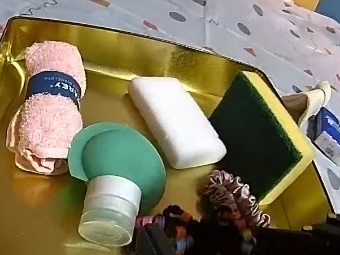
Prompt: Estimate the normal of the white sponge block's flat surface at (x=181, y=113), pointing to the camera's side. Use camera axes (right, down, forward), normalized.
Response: x=0.42, y=-0.65, z=-0.63

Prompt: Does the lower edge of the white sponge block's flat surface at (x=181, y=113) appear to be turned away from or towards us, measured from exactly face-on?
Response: Towards

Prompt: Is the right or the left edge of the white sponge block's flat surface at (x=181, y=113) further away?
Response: Right

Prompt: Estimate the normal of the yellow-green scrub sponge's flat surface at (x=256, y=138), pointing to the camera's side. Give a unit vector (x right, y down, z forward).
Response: x=-0.78, y=-0.07, z=-0.62

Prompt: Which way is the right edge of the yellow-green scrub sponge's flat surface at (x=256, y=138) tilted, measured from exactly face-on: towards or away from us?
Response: Towards

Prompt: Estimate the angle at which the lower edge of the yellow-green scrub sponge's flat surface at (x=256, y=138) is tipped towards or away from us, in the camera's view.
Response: 4° towards

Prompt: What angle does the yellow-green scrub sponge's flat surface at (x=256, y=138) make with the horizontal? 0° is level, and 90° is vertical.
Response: 82°

